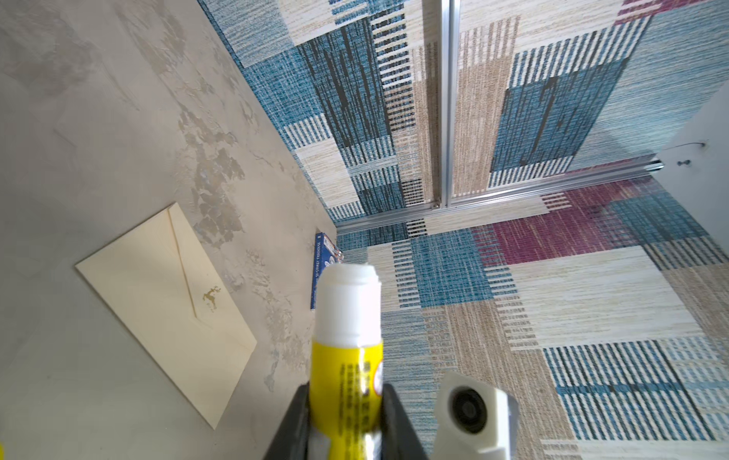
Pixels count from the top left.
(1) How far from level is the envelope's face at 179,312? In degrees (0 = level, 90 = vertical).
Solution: 0 degrees
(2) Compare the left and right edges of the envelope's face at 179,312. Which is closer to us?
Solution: left
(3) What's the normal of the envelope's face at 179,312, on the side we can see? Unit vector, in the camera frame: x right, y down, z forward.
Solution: (0.97, -0.18, -0.18)
